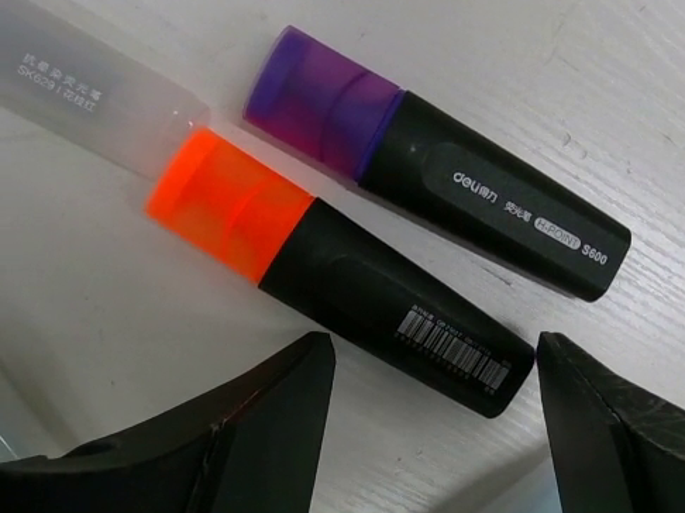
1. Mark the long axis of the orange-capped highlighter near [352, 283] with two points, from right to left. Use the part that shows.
[515, 394] and [172, 160]
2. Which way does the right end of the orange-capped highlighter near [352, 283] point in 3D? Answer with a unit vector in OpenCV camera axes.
x=0.82, y=0.57, z=0.04
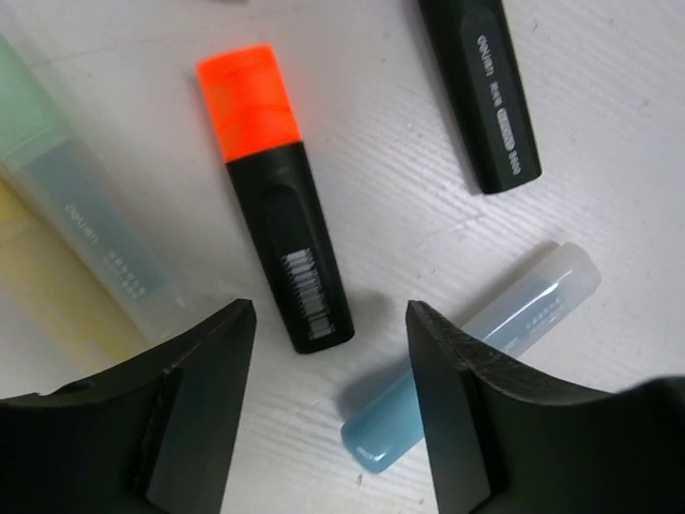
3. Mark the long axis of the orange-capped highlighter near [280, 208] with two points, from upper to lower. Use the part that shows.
[230, 52] and [325, 347]
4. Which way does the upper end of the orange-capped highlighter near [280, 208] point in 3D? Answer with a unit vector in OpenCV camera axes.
x=-0.28, y=-0.93, z=-0.22
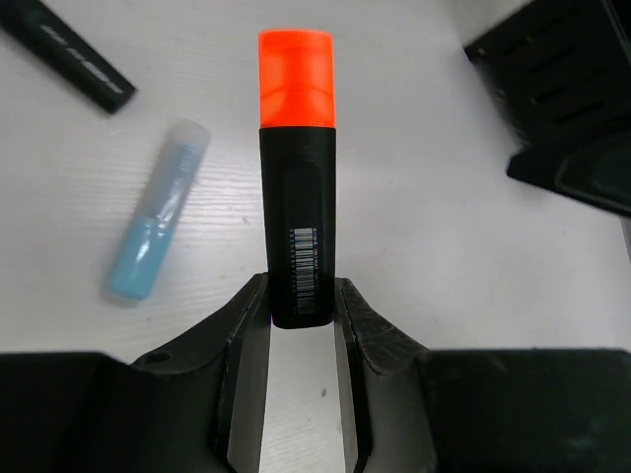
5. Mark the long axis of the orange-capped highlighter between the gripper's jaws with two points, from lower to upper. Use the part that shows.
[301, 327] and [298, 30]
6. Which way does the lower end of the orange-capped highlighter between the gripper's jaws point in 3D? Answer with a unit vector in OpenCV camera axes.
x=0.00, y=0.99, z=0.15
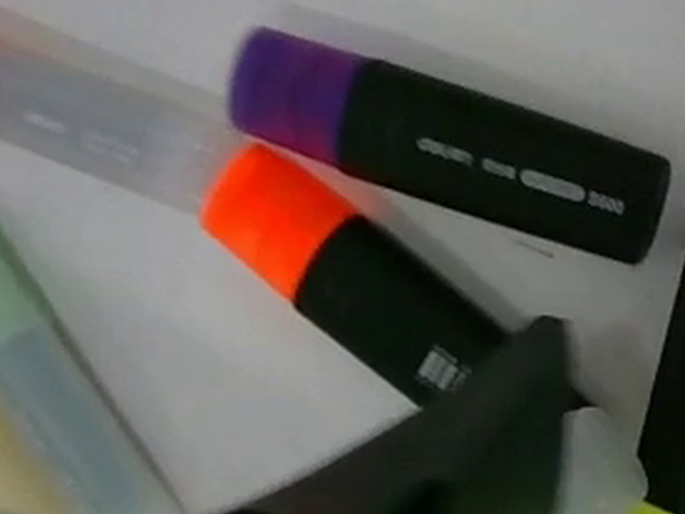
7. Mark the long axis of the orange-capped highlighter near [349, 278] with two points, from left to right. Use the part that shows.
[220, 172] and [472, 378]
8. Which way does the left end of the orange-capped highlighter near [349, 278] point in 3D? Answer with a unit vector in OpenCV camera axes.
x=-0.69, y=-0.59, z=0.41
